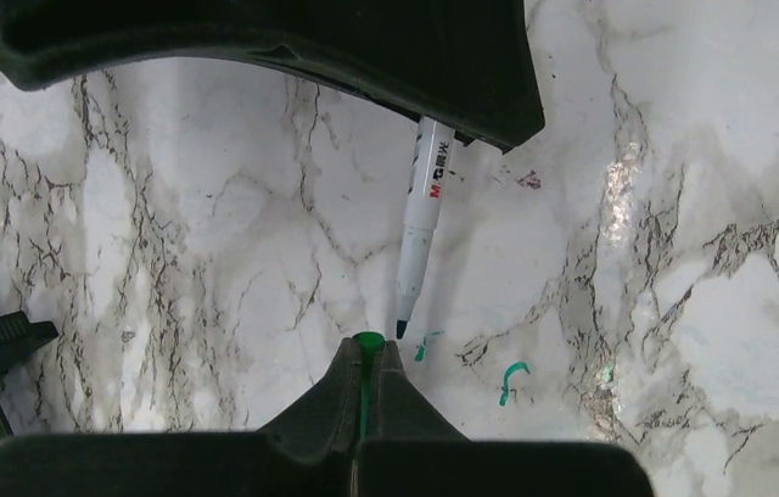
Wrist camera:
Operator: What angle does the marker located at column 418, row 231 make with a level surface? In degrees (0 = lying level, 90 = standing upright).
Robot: 17°
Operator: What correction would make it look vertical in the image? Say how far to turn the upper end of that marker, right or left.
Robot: turn it 10° left
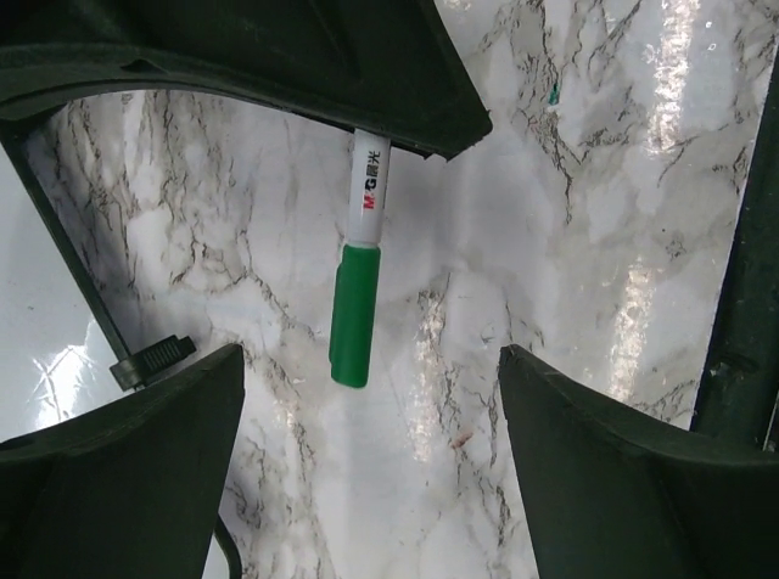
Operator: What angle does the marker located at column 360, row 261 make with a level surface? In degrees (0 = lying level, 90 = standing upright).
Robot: 1°
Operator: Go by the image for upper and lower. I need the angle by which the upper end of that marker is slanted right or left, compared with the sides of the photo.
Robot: 6° right
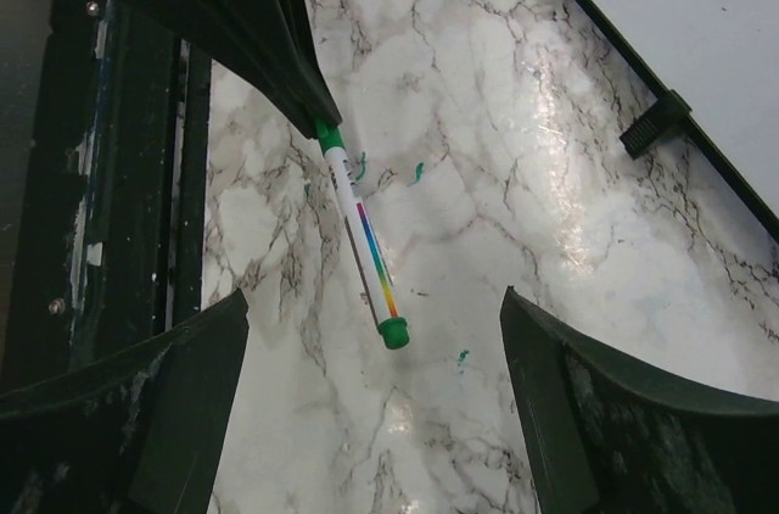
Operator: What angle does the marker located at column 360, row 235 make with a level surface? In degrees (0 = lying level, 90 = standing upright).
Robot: 16°
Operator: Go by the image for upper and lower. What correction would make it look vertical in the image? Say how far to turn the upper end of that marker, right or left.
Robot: turn it 18° right
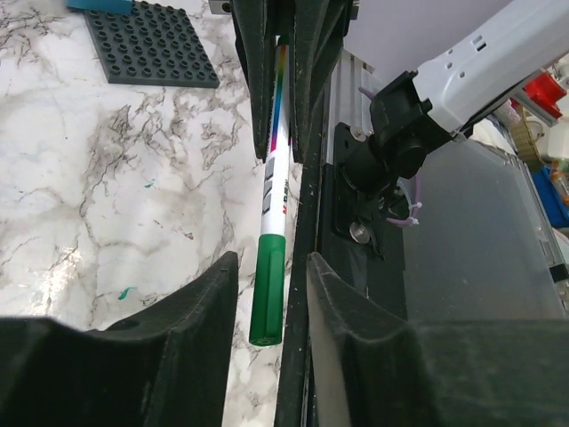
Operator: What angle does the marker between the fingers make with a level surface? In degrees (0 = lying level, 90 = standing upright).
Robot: 14°
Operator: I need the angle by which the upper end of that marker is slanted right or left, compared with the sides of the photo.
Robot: 4° right
